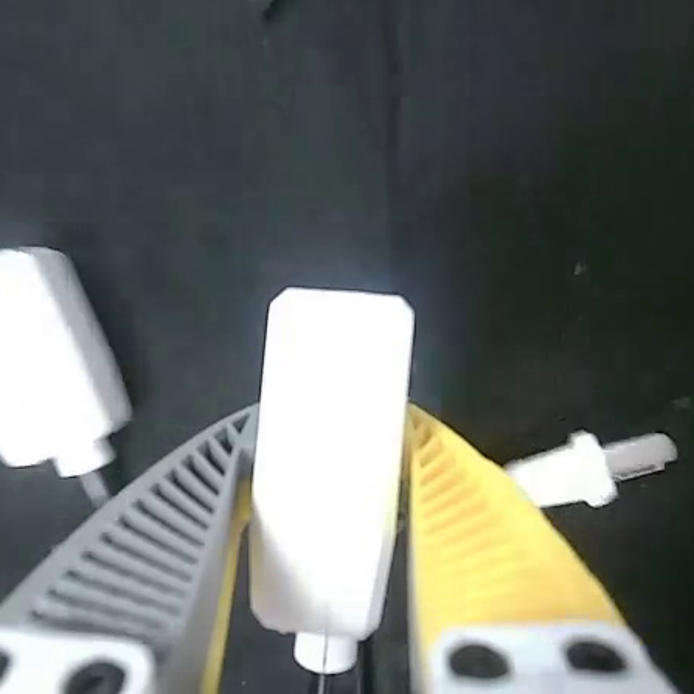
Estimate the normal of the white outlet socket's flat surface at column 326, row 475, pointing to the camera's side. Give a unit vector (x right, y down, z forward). x=-0.03, y=0.06, z=-1.00
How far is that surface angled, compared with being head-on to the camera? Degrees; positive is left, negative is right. 3
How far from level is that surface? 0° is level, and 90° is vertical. 8 deg.
